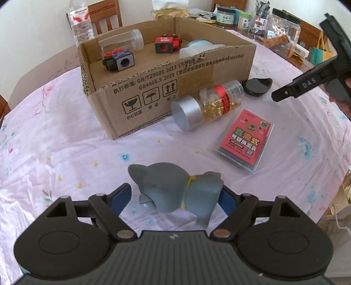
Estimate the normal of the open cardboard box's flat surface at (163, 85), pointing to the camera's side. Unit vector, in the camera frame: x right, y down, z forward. x=0.53, y=0.69, z=-0.49
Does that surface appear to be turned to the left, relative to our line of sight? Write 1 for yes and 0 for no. 0
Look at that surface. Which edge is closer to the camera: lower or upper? Upper
